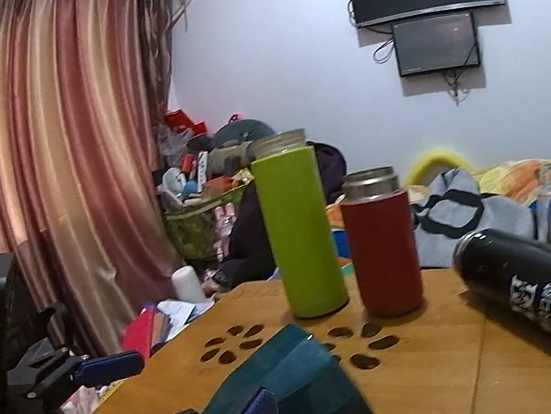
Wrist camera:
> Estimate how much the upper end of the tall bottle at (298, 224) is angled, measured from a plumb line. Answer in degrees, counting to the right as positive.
1
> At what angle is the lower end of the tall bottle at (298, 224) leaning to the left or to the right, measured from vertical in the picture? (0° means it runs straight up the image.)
to the right by 12°
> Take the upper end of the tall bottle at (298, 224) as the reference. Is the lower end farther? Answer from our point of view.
yes
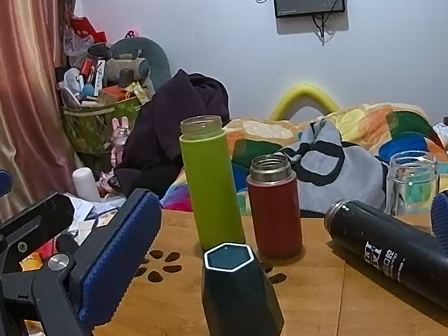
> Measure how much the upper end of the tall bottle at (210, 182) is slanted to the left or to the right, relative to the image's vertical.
to the left by 10°
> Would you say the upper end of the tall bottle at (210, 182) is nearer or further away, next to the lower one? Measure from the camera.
nearer
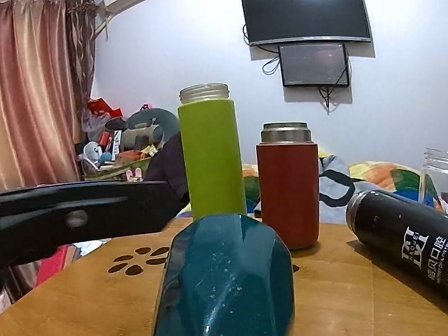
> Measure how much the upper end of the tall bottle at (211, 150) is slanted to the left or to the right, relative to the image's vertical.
to the left by 6°
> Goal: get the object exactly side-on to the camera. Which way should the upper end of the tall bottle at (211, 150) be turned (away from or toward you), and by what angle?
turn it away from me by 1°
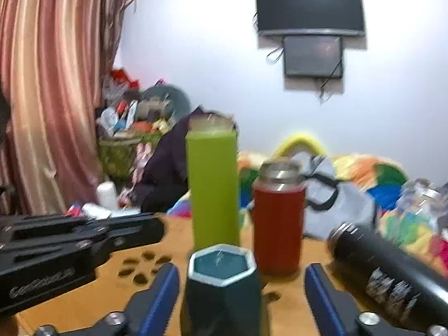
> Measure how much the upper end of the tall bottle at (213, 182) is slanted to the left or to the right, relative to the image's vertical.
to the left by 2°
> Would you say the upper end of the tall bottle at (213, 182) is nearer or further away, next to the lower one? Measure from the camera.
nearer
